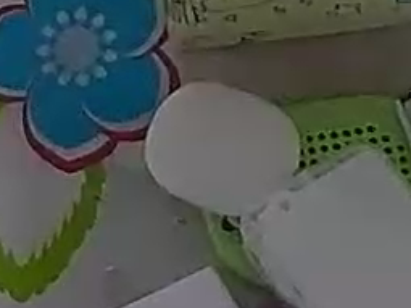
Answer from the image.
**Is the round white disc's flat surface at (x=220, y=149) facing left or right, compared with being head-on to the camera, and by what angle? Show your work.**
Normal (right, down, forward): [-0.05, -0.18, -0.98]
Result: 2 degrees left

